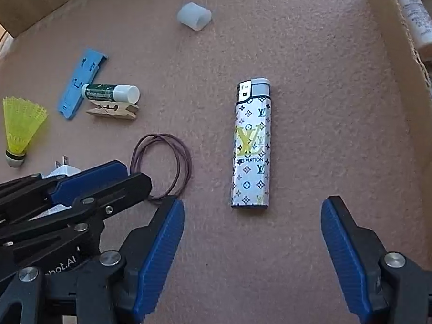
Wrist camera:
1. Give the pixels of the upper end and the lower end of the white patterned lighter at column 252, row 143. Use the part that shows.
column 255, row 77 and column 248, row 208
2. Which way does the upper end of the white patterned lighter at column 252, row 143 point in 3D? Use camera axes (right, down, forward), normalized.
(0.08, -0.97, 0.24)
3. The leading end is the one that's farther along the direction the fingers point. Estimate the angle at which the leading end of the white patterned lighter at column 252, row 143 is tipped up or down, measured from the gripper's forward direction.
up by 54°
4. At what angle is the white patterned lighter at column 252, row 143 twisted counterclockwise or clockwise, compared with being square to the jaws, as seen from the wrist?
clockwise by 3°
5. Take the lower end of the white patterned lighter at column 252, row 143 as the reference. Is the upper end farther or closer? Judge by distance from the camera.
farther
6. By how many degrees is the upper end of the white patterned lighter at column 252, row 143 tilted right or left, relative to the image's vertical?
right by 3°
